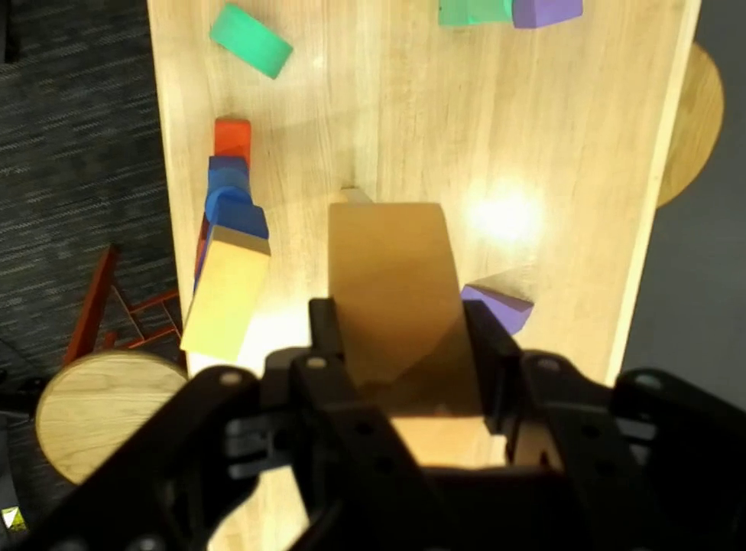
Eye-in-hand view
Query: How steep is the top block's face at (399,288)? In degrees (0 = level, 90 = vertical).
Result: 57°.
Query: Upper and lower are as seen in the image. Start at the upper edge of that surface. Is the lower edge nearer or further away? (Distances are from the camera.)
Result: Nearer.
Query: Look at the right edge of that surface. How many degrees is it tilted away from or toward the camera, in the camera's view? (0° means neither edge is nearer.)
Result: Away by 6°.
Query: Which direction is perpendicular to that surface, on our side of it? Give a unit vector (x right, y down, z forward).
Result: x=0.05, y=-0.57, z=-0.82
